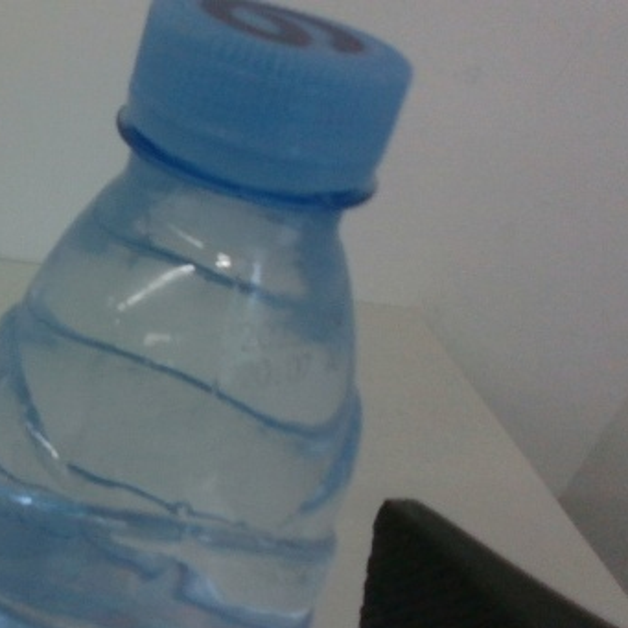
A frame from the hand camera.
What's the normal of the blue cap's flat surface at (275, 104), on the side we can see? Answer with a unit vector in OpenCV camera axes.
[0.30, 0.55, -0.78]
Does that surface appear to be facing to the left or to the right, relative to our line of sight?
To the right
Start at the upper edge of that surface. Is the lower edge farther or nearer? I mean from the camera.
Farther
